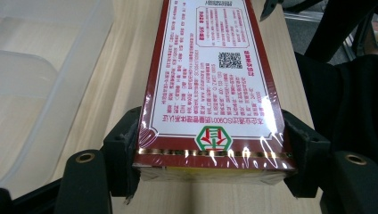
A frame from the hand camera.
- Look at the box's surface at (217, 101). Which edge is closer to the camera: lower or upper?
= the lower edge
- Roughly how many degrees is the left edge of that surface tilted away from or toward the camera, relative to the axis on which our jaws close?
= 1° toward the camera
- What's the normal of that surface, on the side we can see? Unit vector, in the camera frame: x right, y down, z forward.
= x=0.01, y=-0.52, z=-0.86
